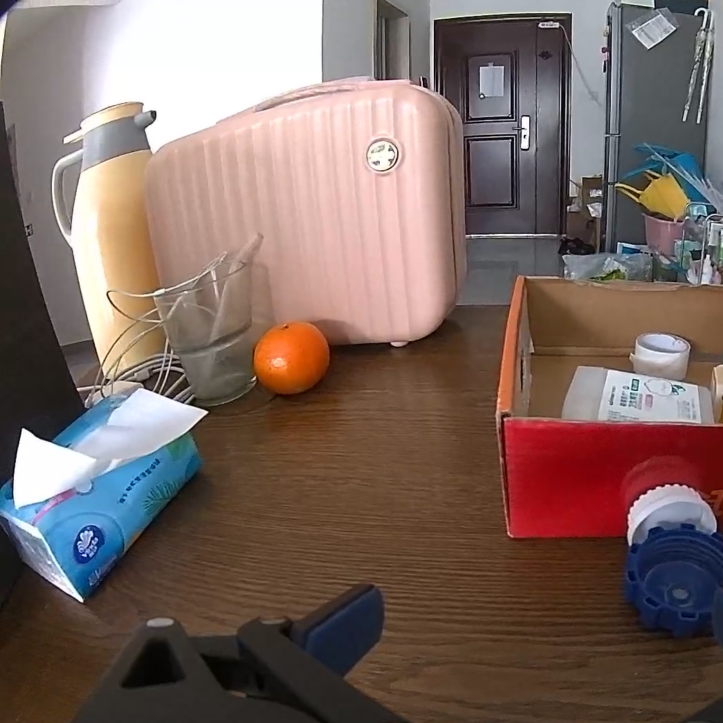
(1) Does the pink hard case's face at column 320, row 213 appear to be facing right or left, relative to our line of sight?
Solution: left
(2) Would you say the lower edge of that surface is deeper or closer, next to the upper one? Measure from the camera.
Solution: deeper
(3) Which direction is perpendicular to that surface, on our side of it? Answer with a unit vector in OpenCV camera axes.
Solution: [-0.27, 0.44, -0.86]
